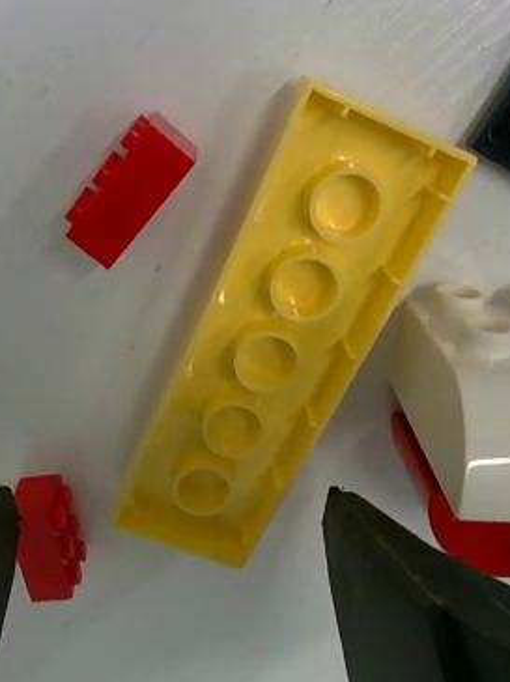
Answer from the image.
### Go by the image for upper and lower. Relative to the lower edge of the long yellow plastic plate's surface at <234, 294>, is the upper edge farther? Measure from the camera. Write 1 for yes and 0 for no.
0

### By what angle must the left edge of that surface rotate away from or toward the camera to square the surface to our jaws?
Turn it 2° toward the camera

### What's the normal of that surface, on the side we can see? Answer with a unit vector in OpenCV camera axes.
x=0.04, y=0.37, z=-0.93

